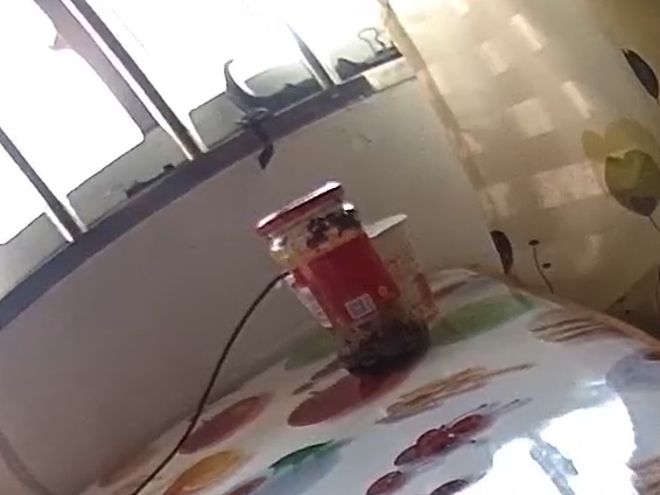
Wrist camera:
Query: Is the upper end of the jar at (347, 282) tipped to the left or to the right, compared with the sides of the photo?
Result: to the left
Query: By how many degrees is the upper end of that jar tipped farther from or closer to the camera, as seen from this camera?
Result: 7° closer to the camera
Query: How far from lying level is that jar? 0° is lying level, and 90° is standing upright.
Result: 87°
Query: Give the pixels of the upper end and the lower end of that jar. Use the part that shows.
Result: (291, 202) and (401, 365)
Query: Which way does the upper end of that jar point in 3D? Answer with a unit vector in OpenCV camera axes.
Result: [-0.53, -0.85, -0.06]
